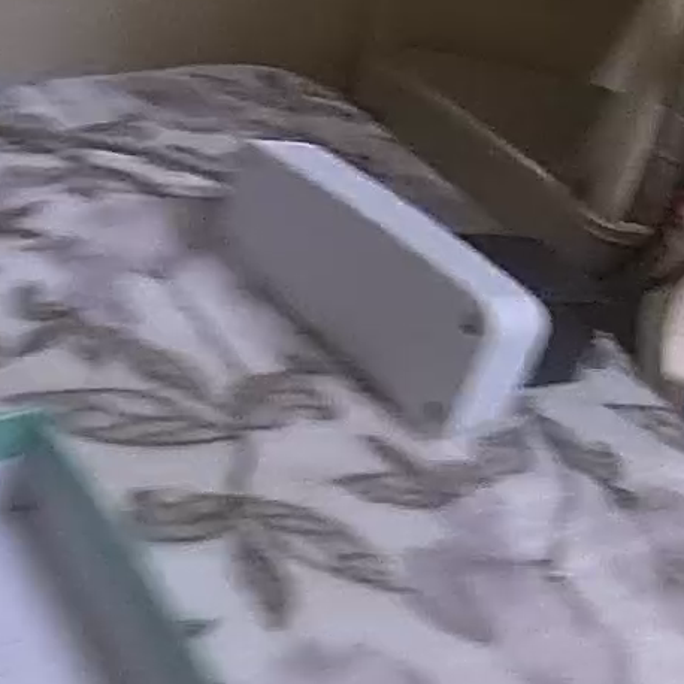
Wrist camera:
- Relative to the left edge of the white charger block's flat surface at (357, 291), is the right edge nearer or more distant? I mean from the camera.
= nearer
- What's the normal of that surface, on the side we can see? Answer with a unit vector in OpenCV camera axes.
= x=-0.69, y=0.12, z=-0.71
